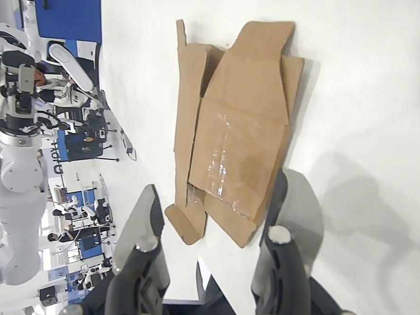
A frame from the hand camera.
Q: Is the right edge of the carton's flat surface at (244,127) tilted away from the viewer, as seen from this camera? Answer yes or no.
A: no
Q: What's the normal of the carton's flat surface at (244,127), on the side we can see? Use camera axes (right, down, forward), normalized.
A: x=-0.77, y=0.10, z=-0.63
